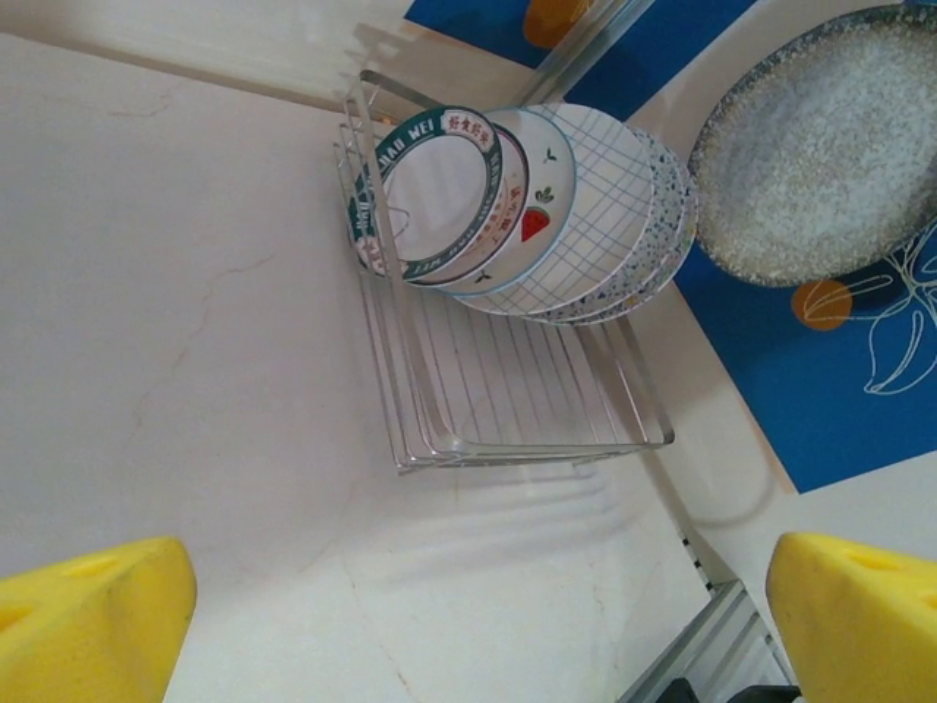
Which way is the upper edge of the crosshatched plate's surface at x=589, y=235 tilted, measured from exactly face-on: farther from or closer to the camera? farther
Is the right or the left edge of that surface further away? left
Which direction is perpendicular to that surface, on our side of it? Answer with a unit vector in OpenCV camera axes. (-0.32, -0.30, -0.90)
